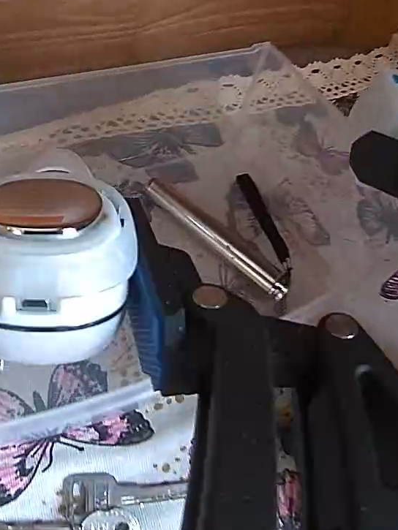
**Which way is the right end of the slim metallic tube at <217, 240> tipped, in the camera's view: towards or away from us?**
Towards us.

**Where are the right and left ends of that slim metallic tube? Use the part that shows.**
<284, 297> and <148, 182>

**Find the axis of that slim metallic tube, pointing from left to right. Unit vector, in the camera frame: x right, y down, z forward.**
[0.74, 0.66, -0.16]

